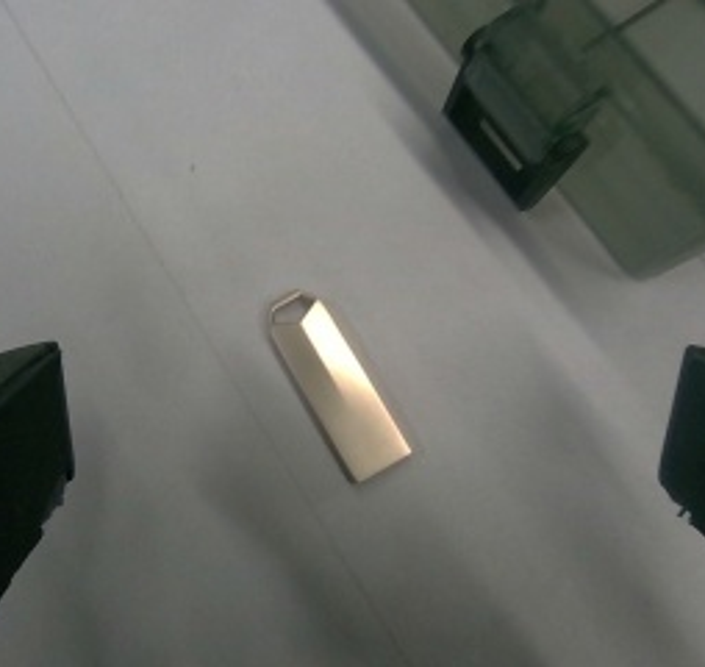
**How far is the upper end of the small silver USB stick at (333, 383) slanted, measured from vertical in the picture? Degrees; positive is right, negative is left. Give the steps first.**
Ends: upper (284, 298); lower (383, 471)
Result: -30

